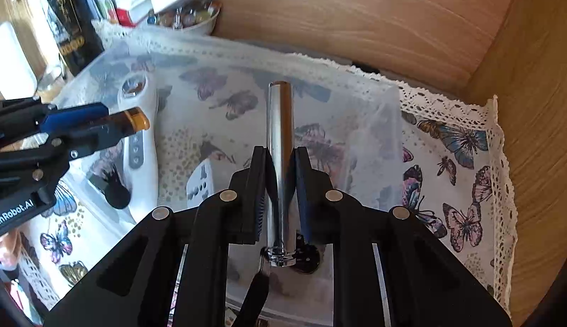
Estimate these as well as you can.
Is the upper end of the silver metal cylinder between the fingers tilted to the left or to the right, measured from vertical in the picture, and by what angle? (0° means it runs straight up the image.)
0 degrees.

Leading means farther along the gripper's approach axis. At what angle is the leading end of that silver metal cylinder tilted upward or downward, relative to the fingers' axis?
48 degrees up.

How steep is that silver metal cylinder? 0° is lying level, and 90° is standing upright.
16 degrees.

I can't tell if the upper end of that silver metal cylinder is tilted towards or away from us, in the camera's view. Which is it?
Away.

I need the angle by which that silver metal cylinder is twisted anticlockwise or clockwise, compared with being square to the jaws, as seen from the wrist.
0 degrees.

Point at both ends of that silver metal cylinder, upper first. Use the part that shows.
(x=280, y=81) and (x=280, y=266)

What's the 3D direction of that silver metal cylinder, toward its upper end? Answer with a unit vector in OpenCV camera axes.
x=0.00, y=-0.98, z=0.18

